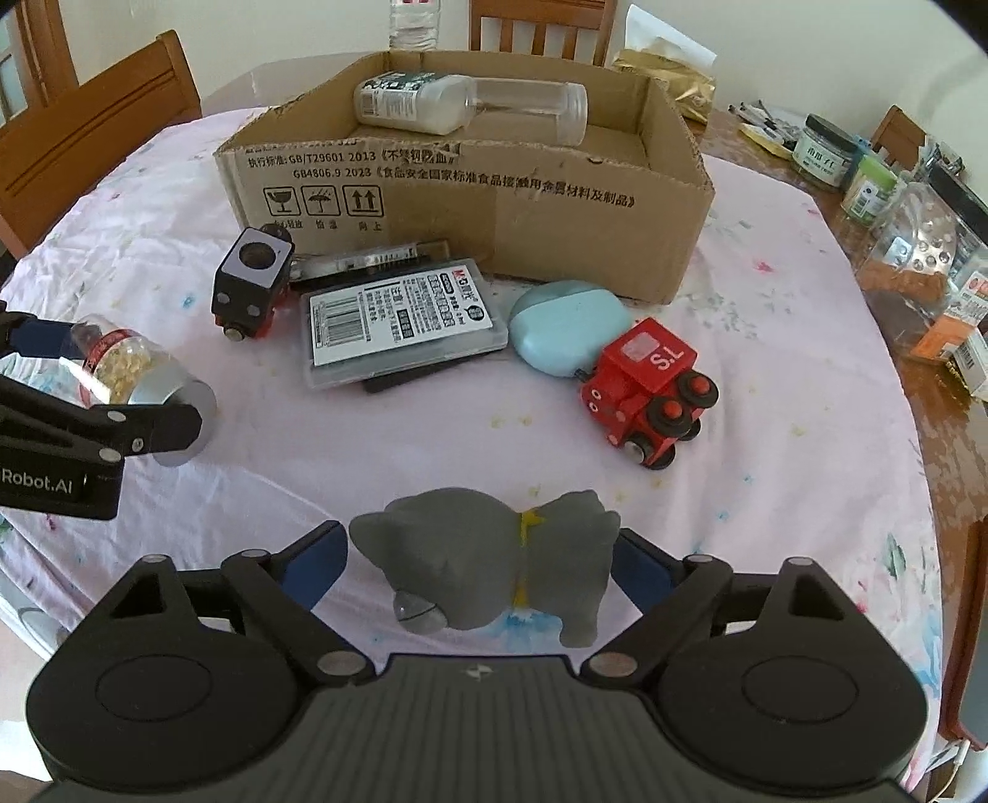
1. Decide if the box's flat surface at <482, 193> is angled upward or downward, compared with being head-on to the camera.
down
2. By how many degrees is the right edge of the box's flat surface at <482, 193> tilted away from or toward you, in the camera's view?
toward by 12 deg
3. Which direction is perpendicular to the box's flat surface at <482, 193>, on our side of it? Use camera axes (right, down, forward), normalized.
[-0.17, 0.80, -0.57]
